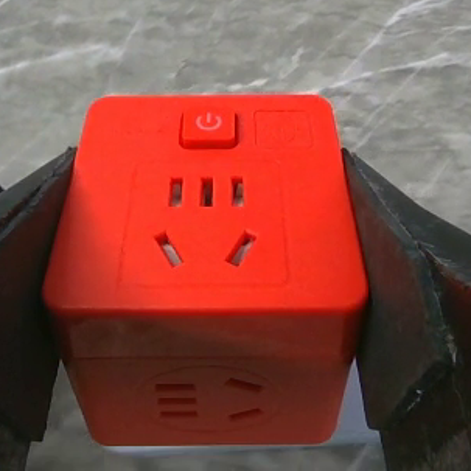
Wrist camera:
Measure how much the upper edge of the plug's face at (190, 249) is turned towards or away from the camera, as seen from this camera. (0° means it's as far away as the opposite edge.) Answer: 36 degrees away from the camera.
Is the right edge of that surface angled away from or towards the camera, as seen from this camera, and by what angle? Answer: 4 degrees towards the camera.
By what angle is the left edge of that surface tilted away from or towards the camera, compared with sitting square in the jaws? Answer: 0 degrees.
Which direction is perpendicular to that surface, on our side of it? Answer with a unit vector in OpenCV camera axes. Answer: (0.00, -0.60, -0.80)
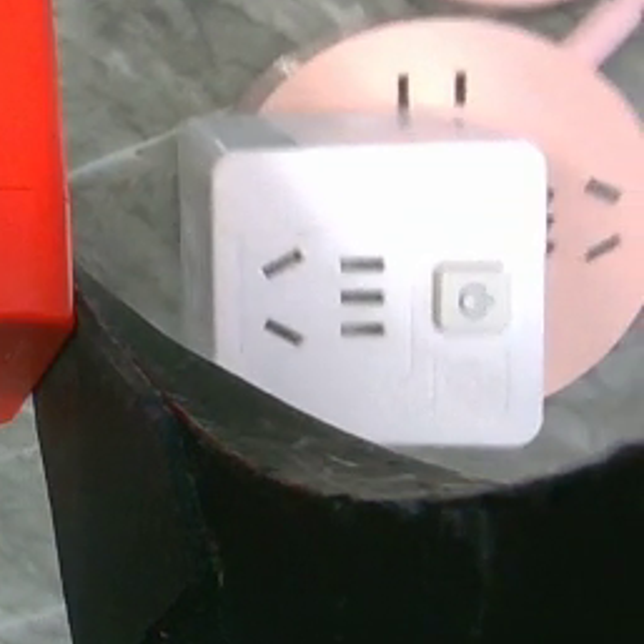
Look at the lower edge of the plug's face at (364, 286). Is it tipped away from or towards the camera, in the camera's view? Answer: Away from the camera.
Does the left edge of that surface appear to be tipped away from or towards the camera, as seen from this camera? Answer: Towards the camera.
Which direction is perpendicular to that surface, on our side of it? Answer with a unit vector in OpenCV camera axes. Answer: (0.21, 0.28, -0.94)
